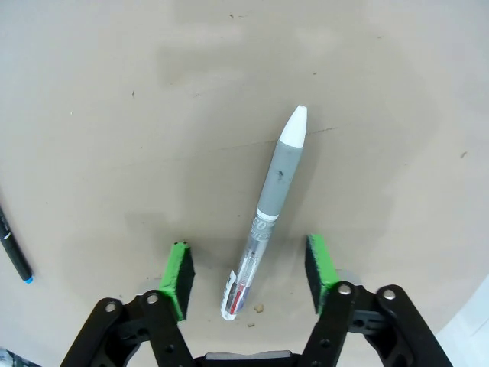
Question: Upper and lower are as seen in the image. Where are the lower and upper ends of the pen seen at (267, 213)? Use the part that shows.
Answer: (226, 319) and (304, 106)

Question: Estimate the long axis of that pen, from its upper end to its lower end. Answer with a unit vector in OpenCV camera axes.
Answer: (-0.25, 0.85, 0.47)

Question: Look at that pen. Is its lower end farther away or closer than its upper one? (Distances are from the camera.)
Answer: farther away

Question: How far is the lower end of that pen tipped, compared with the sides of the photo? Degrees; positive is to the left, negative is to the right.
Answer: 20

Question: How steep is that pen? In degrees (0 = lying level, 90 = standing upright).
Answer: 1°

